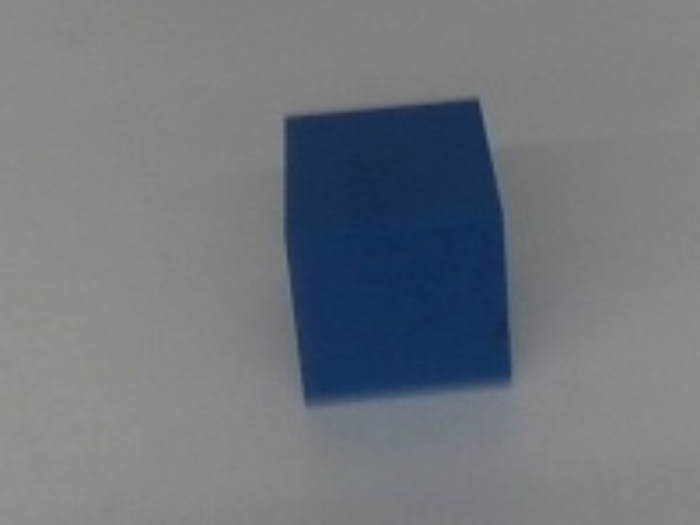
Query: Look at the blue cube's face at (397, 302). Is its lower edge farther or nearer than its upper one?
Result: farther
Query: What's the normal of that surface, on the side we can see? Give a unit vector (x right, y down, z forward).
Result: [0.04, 0.67, -0.74]
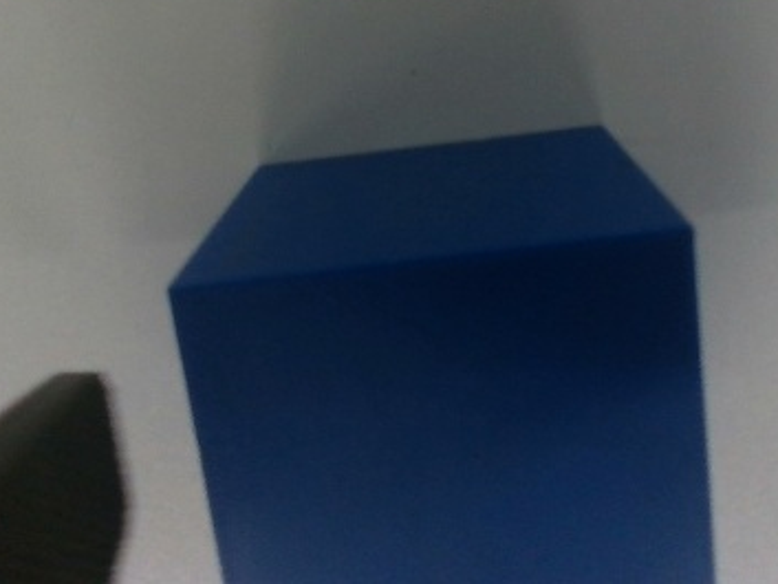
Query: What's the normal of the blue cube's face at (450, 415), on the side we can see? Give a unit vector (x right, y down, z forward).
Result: [-0.05, 0.32, -0.94]
